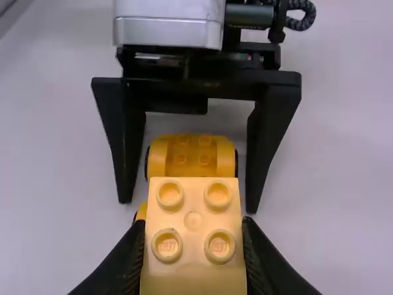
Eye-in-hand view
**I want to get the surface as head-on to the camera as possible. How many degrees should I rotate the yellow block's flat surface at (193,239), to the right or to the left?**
Turn it 2° left.

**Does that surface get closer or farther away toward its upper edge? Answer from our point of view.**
Farther away.

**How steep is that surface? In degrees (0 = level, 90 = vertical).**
8°.

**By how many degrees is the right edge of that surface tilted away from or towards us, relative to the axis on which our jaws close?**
2° away.

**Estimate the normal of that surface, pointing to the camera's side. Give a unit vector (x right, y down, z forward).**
[0.04, -0.48, -0.88]

